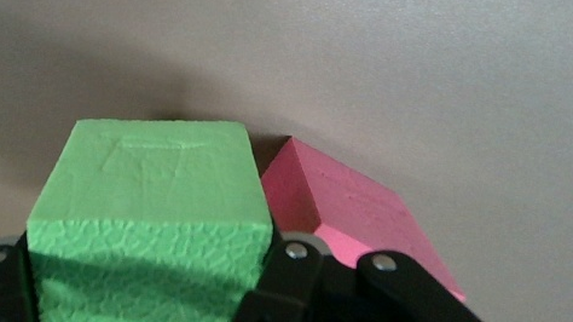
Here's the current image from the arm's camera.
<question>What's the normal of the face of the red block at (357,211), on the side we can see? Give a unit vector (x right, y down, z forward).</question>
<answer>x=0.55, y=-0.75, z=-0.38</answer>
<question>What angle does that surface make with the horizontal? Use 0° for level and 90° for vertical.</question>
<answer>88°</answer>
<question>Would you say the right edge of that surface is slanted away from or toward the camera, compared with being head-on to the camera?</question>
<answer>away</answer>
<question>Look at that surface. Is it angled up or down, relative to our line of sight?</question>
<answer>up</answer>
